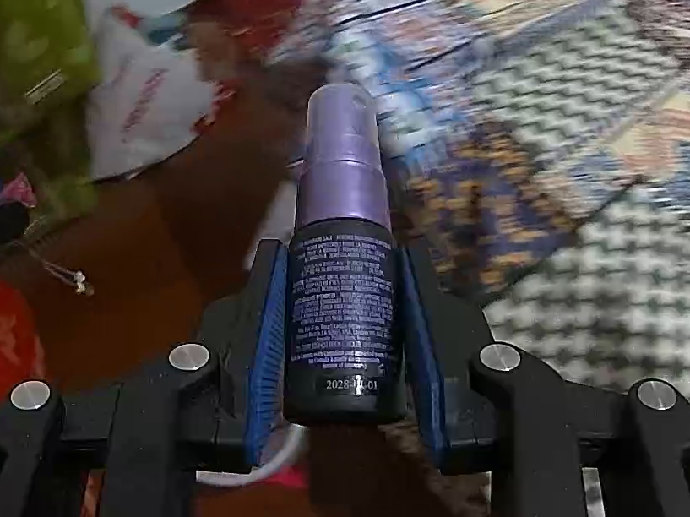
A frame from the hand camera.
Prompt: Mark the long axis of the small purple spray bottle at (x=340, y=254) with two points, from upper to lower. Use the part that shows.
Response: (x=340, y=84) and (x=340, y=424)

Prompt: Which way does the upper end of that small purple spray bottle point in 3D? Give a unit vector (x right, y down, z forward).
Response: x=0.00, y=-0.87, z=0.49

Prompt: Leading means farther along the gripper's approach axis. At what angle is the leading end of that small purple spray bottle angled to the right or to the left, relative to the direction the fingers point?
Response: 1 deg right

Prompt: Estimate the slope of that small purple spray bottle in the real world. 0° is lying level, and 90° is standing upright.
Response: 3 deg

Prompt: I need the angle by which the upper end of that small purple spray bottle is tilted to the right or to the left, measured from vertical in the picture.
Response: 0 deg

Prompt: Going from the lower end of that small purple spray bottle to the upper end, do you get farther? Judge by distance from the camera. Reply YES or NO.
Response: YES

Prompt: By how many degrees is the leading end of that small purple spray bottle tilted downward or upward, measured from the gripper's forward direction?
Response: 32 deg up

